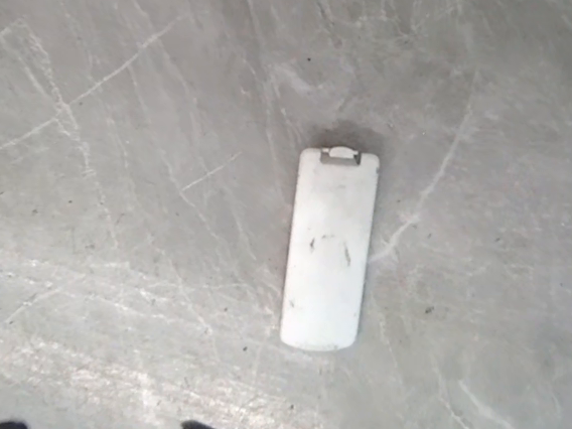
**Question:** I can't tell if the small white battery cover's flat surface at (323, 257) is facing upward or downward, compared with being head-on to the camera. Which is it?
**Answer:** Down

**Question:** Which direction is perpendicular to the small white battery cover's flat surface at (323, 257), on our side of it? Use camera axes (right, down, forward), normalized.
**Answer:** (0.05, 0.34, -0.94)

